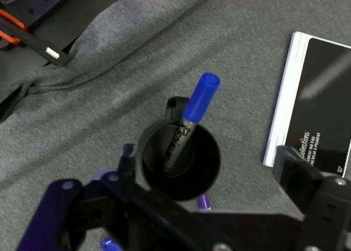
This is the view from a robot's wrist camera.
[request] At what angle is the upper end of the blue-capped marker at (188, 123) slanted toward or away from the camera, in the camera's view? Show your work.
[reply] Ends: upper (213, 74); lower (164, 170)
Axis, lower to upper (right, down, forward): (0.28, -0.62, -0.74)
Result: toward by 49°
